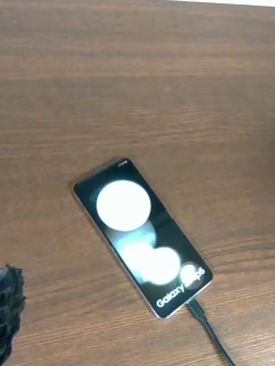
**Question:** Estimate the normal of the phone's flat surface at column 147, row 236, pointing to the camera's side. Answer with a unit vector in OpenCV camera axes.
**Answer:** (0.12, -0.38, -0.92)

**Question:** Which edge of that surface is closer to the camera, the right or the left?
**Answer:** The left edge

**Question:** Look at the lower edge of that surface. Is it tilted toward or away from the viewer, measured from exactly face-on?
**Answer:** Toward the viewer

